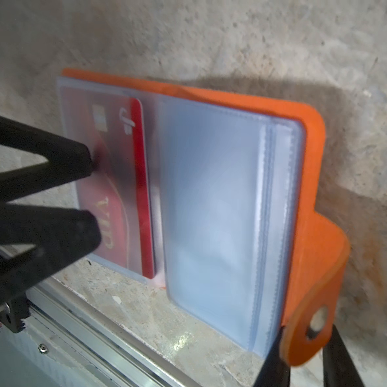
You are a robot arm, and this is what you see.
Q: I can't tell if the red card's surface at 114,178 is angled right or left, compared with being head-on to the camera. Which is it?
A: Left.
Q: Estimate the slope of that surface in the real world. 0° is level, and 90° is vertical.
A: 3°.
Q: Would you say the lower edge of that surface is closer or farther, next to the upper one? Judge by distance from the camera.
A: Farther.
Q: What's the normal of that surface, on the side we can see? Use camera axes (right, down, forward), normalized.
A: (-0.72, 0.19, -0.67)
